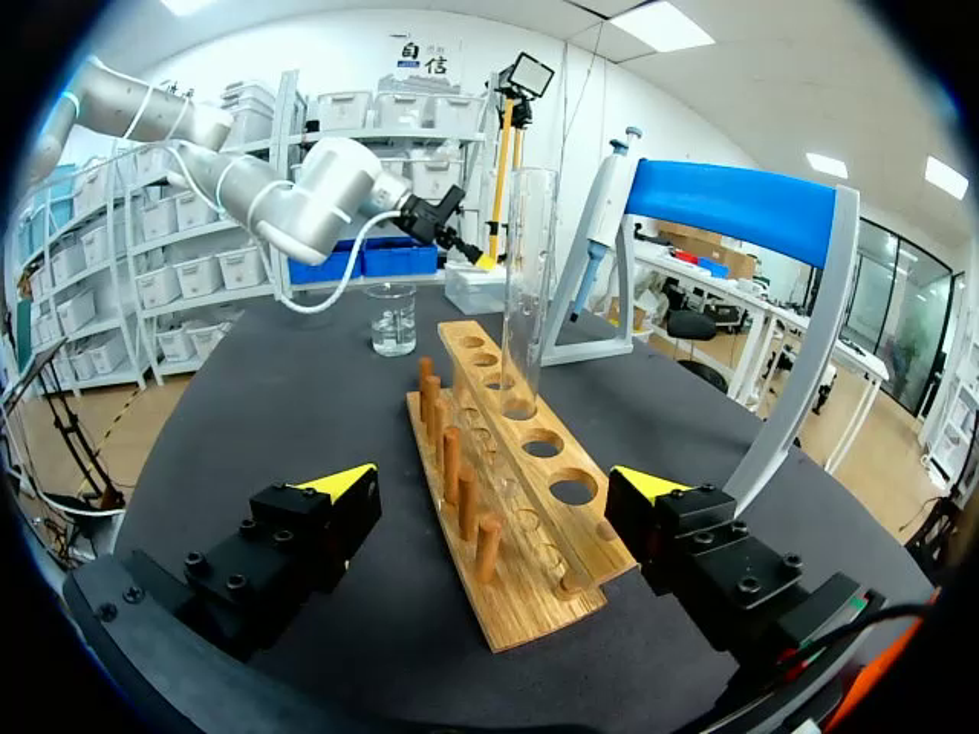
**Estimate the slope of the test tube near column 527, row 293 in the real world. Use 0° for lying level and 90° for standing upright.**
89 degrees.

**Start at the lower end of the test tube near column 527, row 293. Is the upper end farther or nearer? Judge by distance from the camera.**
Nearer.

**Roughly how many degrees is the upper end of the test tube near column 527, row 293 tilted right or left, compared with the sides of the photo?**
5 degrees right.

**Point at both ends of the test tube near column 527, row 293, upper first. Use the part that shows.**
column 537, row 168 and column 515, row 419

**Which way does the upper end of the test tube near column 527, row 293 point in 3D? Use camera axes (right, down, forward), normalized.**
(0.04, -0.88, -0.48)

